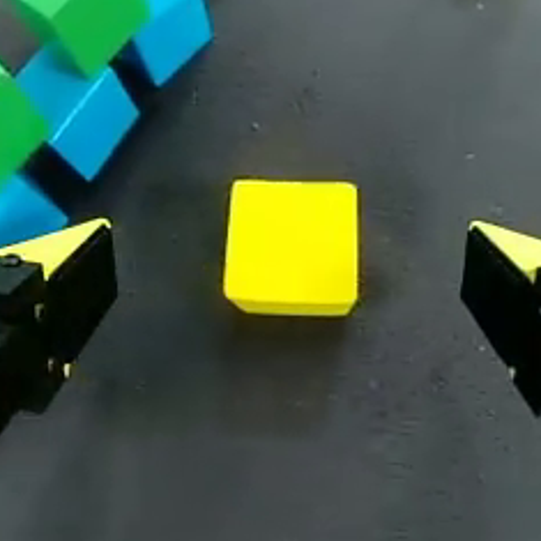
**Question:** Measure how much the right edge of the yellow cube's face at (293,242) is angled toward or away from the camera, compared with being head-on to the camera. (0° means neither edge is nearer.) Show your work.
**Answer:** Normal (right, down, forward): x=-0.07, y=-0.17, z=-0.98
Result: toward the camera by 2°

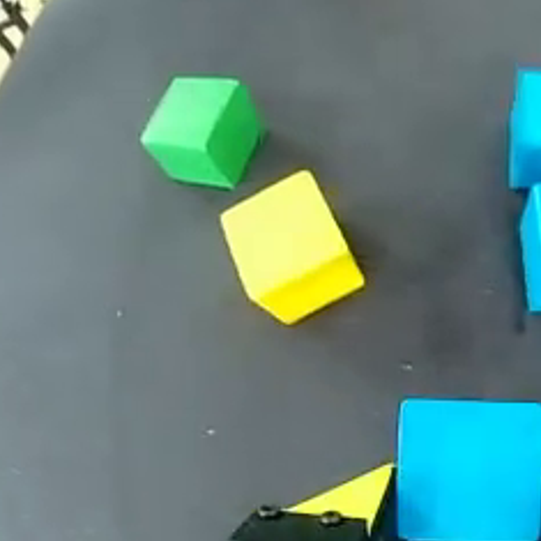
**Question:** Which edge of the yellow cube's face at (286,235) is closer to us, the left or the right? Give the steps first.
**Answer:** Normal (right, down, forward): x=-0.33, y=-0.30, z=-0.89
Result: the right edge

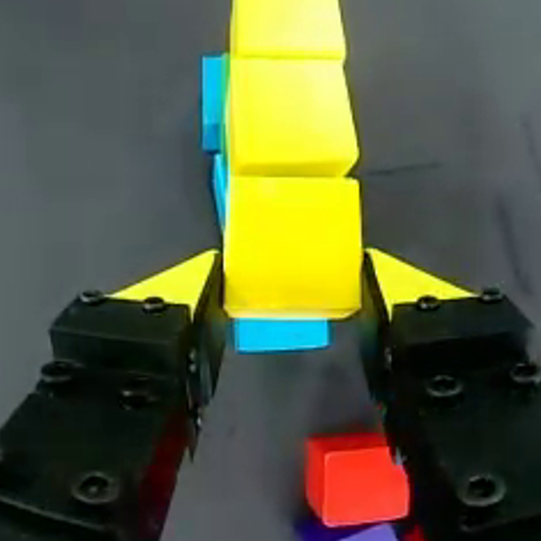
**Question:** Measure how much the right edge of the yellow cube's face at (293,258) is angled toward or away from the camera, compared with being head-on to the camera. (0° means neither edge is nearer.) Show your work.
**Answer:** Normal (right, down, forward): x=-0.06, y=-0.04, z=-1.00
Result: toward the camera by 1°

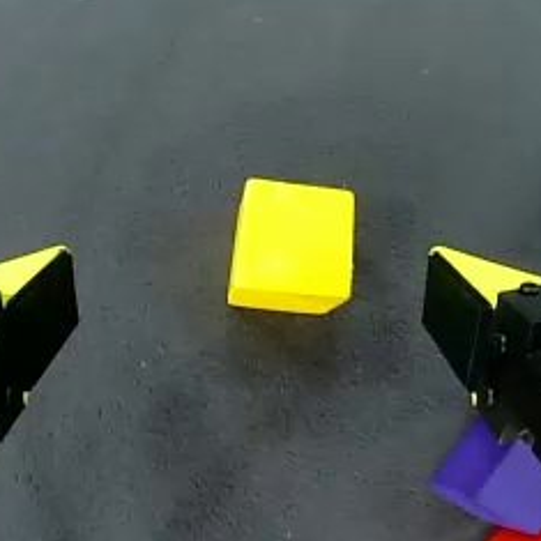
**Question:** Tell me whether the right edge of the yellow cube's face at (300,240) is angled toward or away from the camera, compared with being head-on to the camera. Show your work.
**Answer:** Normal (right, down, forward): x=0.12, y=-0.20, z=-0.97
Result: away from the camera

